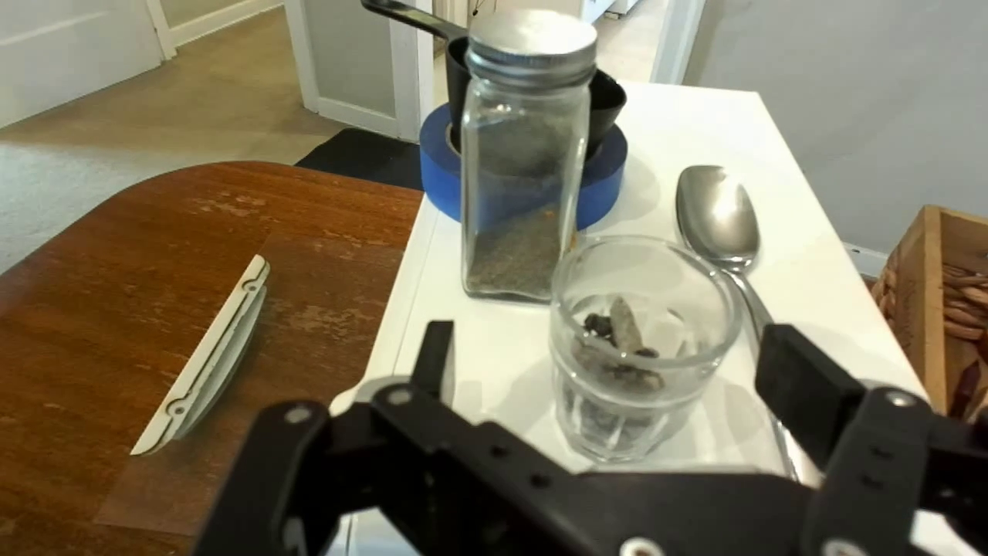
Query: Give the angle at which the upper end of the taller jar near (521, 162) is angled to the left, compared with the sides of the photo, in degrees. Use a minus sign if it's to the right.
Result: -6
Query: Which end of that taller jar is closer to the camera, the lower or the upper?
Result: upper
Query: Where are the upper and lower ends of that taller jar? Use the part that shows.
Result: (538, 9) and (506, 300)
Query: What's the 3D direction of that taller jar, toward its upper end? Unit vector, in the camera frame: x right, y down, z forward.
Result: [0.07, -0.75, -0.66]
